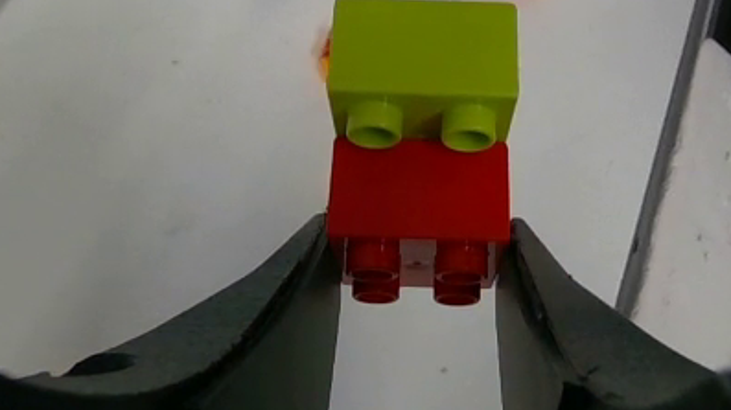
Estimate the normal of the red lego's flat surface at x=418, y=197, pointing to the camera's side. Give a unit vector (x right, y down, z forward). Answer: [-0.04, -0.30, -0.95]
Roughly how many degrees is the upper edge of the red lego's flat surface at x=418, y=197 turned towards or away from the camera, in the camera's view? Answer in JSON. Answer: {"direction": "away", "degrees": 18}
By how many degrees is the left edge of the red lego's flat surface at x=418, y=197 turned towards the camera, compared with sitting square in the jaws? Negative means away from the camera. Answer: 4
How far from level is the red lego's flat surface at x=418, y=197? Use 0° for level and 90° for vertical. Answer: 29 degrees
